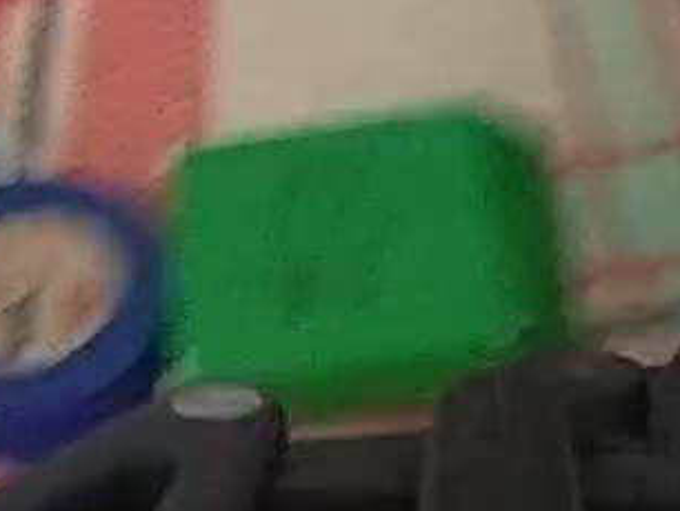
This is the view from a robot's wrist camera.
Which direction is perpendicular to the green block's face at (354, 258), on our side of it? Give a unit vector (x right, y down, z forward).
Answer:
(-0.16, -0.63, -0.76)
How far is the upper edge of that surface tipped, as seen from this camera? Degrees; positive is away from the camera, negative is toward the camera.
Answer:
39
